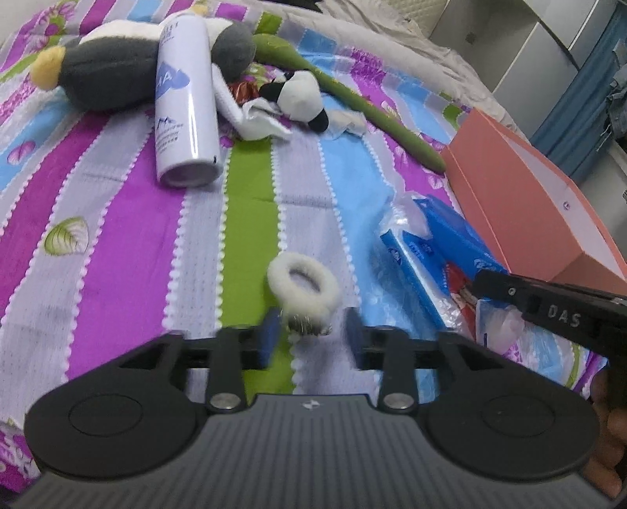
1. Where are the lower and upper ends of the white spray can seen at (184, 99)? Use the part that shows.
(190, 188) and (186, 12)
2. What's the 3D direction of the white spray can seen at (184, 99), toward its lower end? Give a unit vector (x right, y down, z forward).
[0.22, 0.97, -0.08]
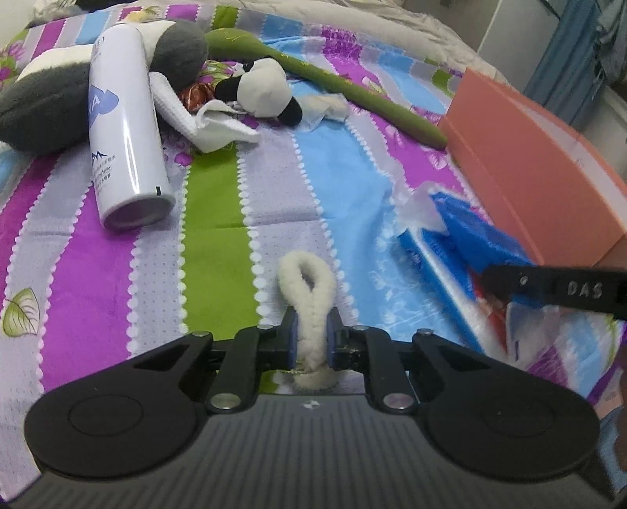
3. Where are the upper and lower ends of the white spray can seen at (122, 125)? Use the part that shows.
(119, 24) and (140, 226)
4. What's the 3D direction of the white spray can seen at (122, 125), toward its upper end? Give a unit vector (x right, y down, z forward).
[-0.38, -0.92, 0.05]
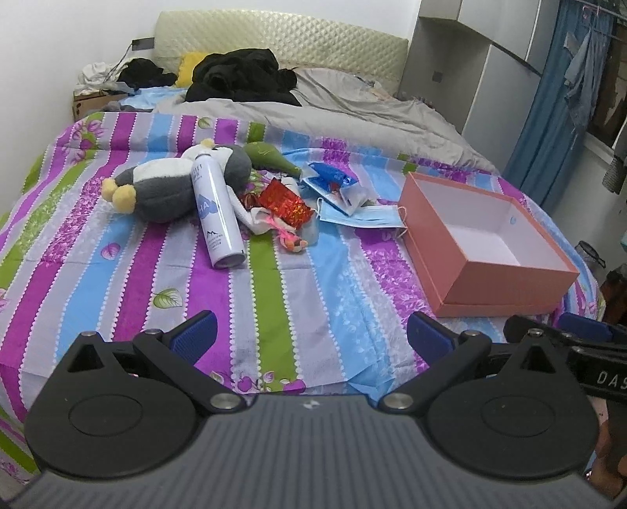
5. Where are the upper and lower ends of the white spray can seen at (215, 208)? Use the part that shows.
(202, 149) and (230, 268)
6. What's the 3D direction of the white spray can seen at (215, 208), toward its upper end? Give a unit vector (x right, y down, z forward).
[-0.35, -0.89, 0.30]
